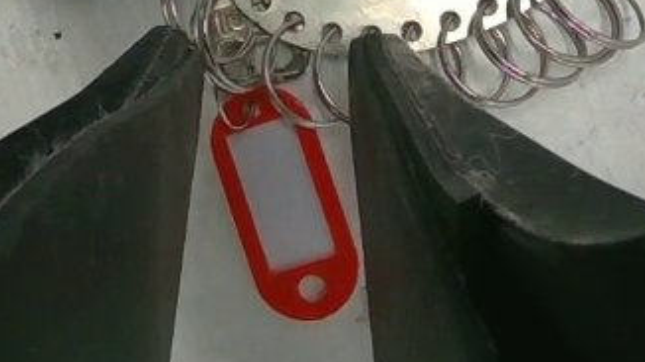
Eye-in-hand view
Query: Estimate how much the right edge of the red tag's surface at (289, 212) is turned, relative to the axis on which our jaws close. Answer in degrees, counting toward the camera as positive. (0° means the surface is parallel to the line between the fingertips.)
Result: 3
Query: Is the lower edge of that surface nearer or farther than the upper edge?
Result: farther
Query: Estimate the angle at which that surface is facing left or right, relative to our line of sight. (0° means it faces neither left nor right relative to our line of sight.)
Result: 3° left
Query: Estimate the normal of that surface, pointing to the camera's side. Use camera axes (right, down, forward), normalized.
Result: x=-0.01, y=0.20, z=-0.98
